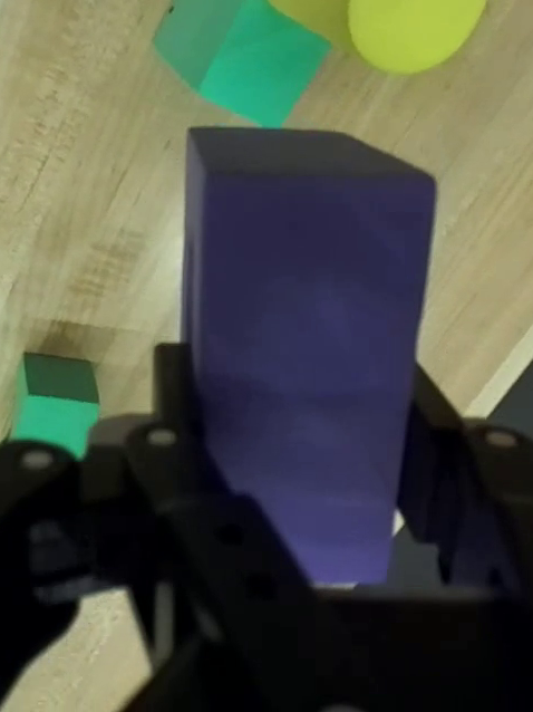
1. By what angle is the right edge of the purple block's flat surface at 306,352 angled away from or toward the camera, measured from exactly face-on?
14° away
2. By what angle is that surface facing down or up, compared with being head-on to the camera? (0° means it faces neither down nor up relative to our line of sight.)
18° down
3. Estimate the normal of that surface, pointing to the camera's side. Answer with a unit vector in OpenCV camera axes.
(0.18, 0.31, -0.93)
